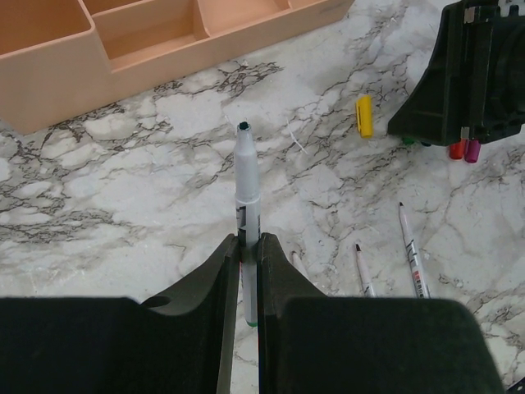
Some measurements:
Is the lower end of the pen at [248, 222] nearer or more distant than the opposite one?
more distant
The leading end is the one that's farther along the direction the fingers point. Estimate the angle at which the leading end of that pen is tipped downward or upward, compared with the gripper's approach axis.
73° upward
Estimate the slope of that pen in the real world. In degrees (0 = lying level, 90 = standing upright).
41°
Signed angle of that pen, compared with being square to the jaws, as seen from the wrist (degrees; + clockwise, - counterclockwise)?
0
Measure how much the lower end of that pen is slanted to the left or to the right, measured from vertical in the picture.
2° to the right
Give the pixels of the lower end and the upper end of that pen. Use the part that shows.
[251, 326] and [245, 121]
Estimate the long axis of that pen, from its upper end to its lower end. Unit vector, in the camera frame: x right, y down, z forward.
x=0.00, y=0.84, z=0.54
